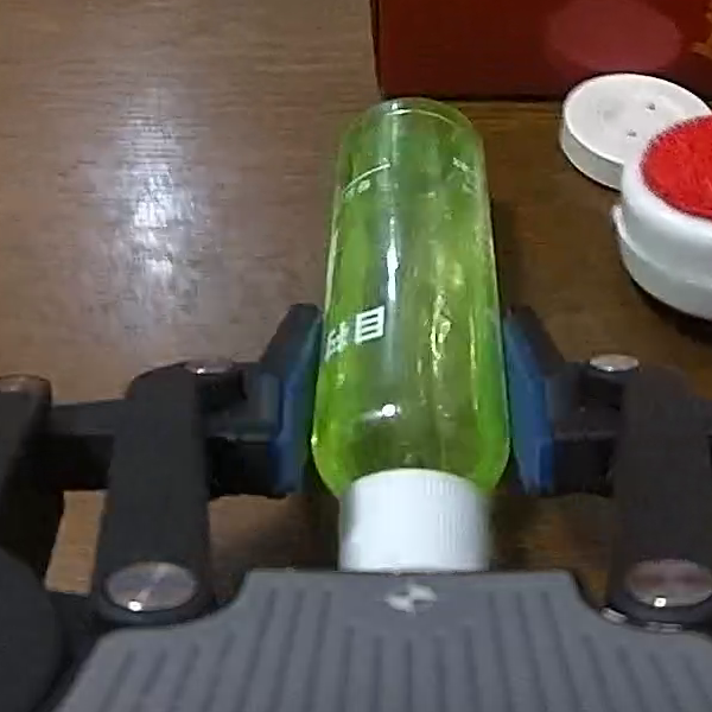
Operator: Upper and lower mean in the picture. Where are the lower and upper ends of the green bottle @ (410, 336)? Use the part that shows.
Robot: (412, 571) and (408, 100)
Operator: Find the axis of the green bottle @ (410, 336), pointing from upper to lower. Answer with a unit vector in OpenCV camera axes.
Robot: x=-0.04, y=0.78, z=-0.62
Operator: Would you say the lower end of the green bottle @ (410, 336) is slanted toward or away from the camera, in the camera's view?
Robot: toward
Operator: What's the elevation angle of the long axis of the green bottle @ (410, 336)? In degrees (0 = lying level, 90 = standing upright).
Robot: 0°
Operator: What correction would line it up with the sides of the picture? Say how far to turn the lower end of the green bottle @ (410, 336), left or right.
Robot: 0°
